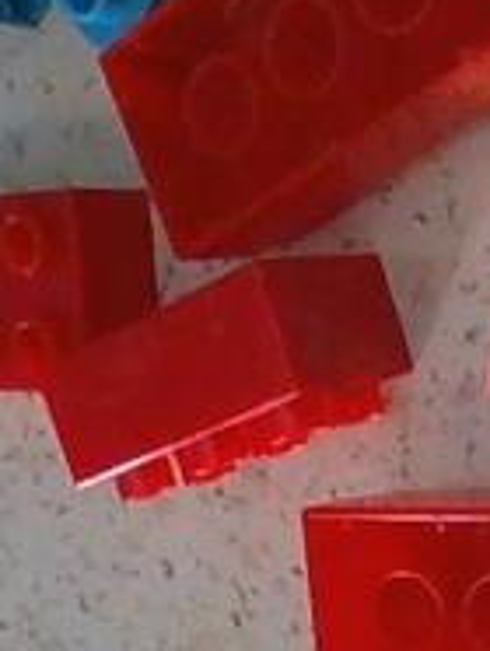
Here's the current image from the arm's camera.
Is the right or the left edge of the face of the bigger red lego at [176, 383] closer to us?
right
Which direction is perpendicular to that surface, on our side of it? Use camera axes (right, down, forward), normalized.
(-0.60, 0.05, -0.80)
